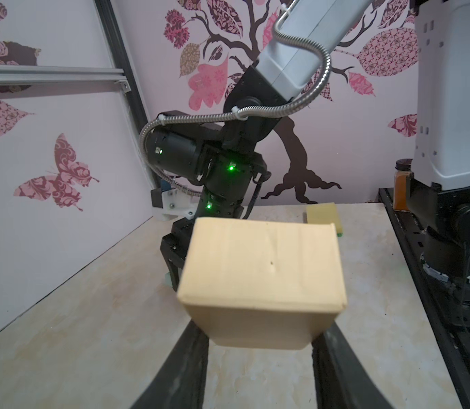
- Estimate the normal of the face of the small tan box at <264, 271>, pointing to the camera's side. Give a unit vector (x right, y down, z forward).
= (-0.10, -0.59, -0.80)
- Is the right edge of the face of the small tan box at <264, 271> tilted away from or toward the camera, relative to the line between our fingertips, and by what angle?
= 2° toward the camera.
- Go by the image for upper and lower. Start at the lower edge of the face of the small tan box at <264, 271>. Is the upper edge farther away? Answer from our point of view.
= Yes.
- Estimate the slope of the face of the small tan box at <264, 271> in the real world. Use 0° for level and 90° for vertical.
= 31°.
